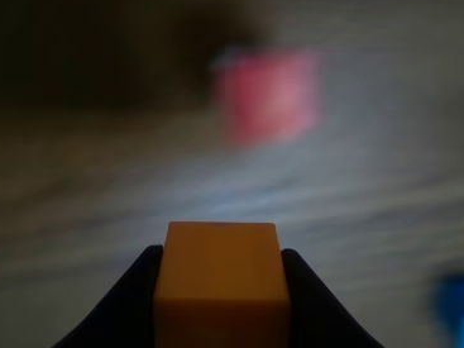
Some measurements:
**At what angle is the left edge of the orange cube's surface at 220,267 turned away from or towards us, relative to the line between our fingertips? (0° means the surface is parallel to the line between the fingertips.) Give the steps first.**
Normal (right, down, forward): x=0.04, y=-0.88, z=-0.48
Line between the fingertips: x=1.00, y=0.02, z=-0.03
Result: towards by 2°

